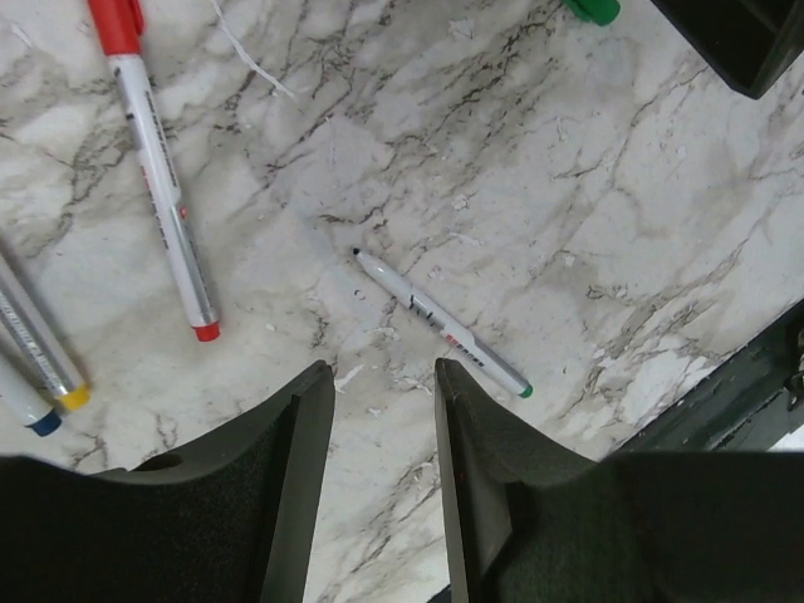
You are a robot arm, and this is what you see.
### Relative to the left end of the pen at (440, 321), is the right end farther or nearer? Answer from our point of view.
Farther

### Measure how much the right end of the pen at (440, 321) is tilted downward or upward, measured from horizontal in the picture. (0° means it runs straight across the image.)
39° downward

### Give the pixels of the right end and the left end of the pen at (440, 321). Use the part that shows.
(530, 395) and (353, 249)

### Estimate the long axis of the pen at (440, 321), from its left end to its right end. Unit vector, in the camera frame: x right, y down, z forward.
x=0.69, y=0.55, z=0.47

